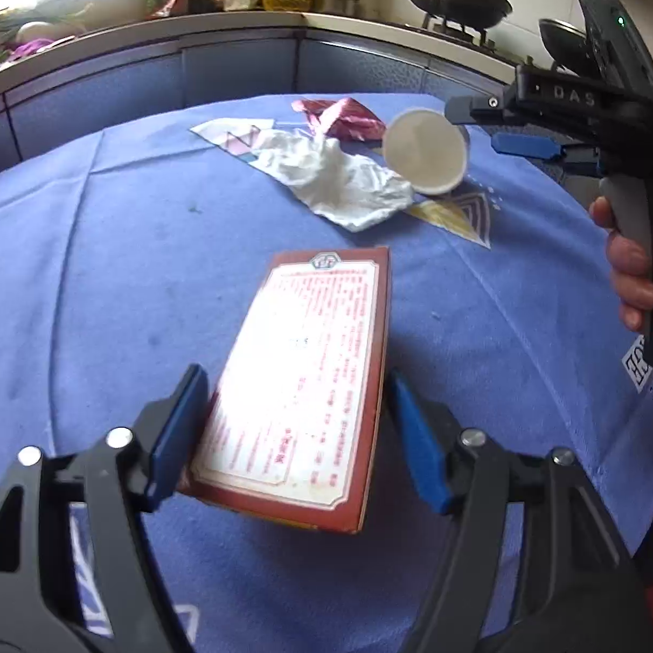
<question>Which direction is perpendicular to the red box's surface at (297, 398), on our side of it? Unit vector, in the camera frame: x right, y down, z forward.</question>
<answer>x=-0.13, y=-0.63, z=-0.77</answer>
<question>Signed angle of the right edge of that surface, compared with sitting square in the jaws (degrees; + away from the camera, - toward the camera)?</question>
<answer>-13</answer>
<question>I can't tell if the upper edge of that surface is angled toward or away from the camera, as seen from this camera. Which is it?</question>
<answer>Away from the camera</answer>
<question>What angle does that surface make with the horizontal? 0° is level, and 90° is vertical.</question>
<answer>18 degrees</answer>
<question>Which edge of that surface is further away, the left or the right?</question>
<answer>The left edge</answer>
